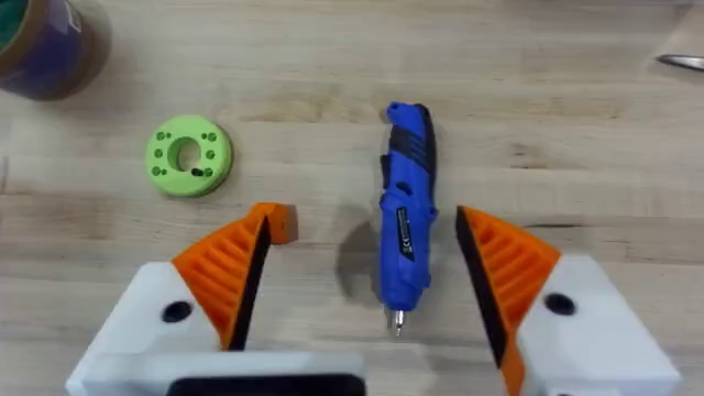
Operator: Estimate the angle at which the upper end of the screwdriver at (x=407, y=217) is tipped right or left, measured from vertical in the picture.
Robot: 3° right
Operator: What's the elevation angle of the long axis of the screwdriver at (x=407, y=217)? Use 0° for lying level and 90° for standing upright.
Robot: 3°
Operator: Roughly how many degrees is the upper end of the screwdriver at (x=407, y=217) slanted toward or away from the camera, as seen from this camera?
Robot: 8° away
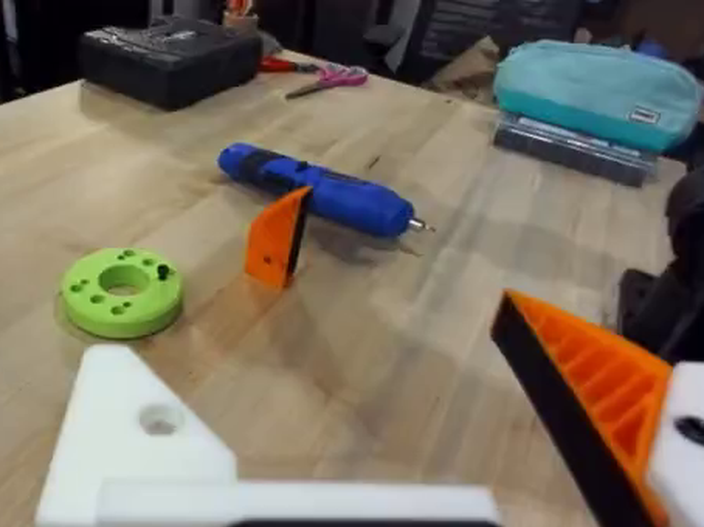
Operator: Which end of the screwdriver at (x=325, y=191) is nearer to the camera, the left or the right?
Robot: Right
